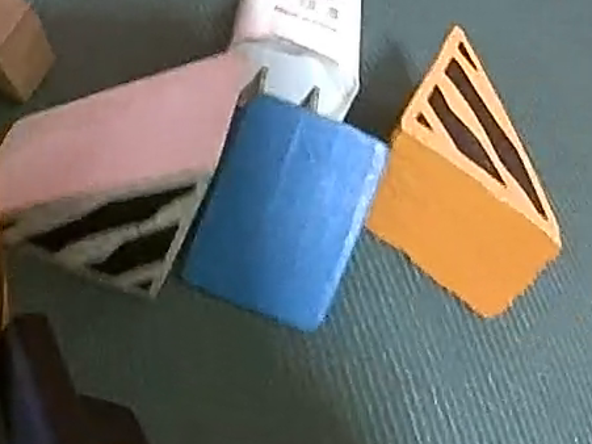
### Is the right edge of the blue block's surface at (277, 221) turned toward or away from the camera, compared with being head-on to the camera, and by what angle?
Away by 6 deg.

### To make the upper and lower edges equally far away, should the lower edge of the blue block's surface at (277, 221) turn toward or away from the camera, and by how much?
Turn it toward the camera by 7 deg.

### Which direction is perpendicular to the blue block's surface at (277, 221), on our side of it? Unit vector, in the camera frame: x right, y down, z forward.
[0.13, 0.12, -0.98]

